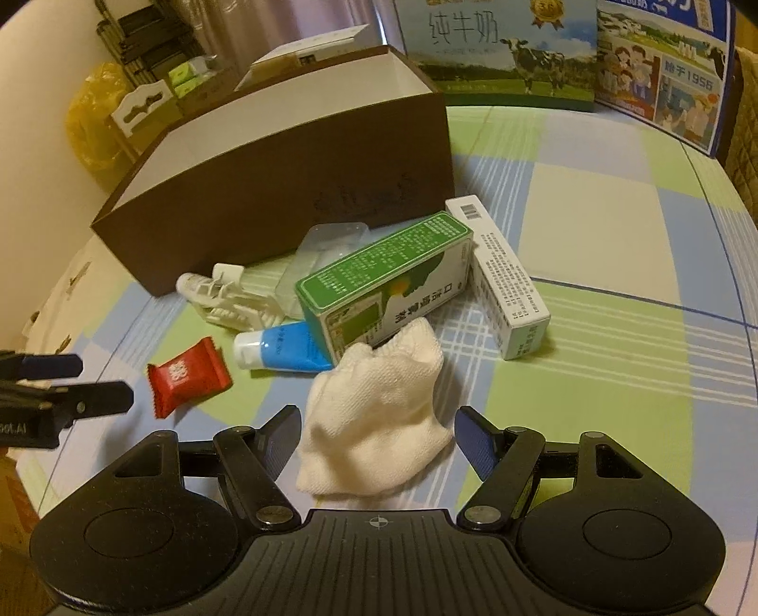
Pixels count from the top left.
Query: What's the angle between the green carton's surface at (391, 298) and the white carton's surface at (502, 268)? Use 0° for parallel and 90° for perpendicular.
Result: 89°.
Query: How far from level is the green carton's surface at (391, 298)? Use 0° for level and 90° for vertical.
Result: 89°.
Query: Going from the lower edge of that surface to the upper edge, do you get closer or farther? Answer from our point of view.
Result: Closer.
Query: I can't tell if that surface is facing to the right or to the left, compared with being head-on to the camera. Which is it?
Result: Right.
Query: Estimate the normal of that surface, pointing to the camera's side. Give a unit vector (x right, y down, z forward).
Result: x=0.57, y=0.56, z=-0.61
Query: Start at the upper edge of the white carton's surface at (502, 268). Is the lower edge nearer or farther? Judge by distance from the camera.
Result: Nearer.
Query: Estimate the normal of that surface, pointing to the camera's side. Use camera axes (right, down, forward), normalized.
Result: x=-0.23, y=-0.59, z=-0.78
